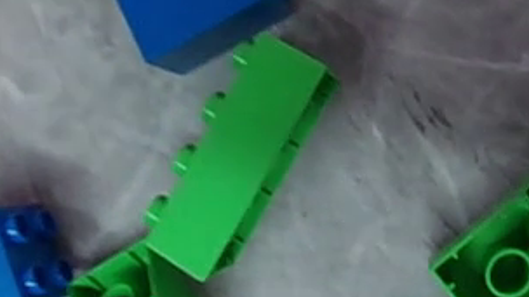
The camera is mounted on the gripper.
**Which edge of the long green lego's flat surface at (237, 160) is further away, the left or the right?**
Left

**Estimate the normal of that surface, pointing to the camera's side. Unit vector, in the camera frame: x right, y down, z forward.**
x=-0.19, y=0.01, z=-0.98

